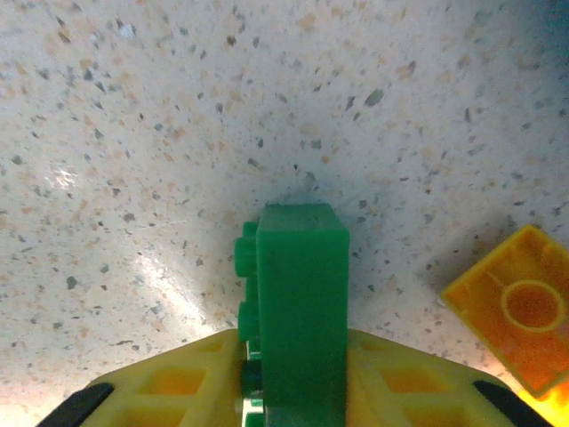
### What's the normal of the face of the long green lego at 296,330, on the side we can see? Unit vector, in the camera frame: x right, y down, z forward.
x=0.03, y=0.19, z=-0.98

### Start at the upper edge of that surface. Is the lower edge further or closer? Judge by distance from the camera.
Further

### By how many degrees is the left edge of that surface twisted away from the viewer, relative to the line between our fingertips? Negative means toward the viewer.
-2

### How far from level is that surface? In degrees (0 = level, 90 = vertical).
2 degrees

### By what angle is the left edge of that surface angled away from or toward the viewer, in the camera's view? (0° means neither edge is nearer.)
Toward by 4 degrees

